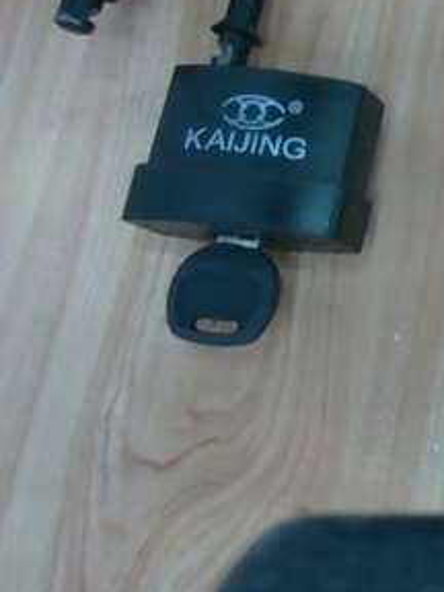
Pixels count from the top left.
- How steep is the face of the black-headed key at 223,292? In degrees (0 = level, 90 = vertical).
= 1°
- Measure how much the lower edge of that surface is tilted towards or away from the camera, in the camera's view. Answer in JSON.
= {"direction": "towards", "degrees": 8}
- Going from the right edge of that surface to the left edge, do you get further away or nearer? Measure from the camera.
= further away
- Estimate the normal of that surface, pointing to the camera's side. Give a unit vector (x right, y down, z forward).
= [-0.42, -0.12, -0.90]
